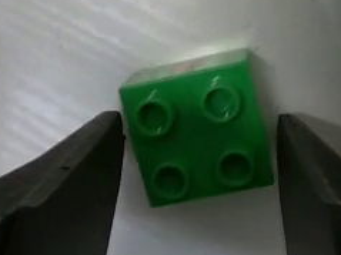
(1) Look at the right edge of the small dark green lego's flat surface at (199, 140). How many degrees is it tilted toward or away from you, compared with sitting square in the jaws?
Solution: 2 degrees toward
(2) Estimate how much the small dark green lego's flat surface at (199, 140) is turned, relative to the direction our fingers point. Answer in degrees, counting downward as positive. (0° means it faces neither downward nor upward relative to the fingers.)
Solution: -39
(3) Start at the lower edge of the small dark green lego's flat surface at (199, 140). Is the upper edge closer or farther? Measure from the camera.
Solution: closer
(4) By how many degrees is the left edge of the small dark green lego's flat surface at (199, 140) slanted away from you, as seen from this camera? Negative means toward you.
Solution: 5
